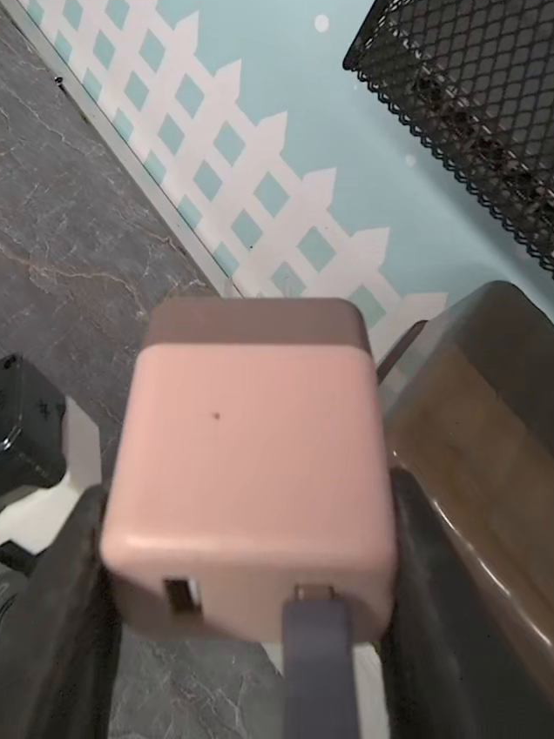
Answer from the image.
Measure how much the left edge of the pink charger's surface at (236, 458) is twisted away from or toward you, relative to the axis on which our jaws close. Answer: Away by 4 deg
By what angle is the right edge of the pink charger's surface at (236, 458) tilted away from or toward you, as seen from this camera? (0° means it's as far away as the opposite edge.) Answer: Toward by 5 deg
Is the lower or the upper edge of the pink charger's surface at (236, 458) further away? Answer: Upper
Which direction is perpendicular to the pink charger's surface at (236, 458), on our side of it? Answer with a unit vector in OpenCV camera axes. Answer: x=-0.02, y=-0.58, z=-0.81
